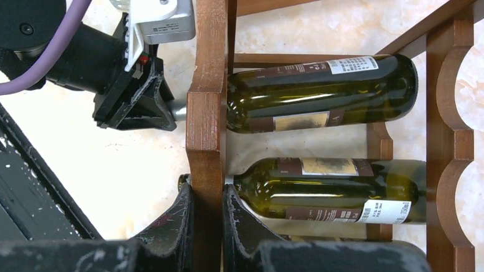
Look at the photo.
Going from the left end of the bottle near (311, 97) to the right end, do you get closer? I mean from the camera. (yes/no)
no
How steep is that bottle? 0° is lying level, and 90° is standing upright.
1 degree
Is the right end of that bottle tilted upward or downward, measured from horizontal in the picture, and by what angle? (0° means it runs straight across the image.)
up by 7 degrees
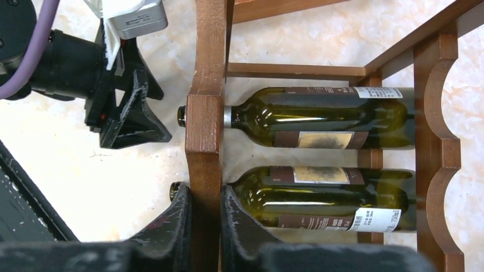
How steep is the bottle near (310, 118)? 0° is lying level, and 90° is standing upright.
7 degrees
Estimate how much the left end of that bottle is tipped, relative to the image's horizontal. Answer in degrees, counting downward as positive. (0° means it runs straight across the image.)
-1
